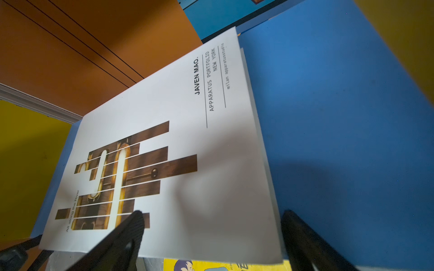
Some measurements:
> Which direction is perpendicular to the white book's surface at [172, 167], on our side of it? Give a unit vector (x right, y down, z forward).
[-0.44, -0.33, -0.83]
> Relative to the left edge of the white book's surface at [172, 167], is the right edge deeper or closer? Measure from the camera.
Closer.
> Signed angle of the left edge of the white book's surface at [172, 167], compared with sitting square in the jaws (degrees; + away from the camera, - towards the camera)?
28
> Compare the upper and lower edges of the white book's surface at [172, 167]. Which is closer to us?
Lower.
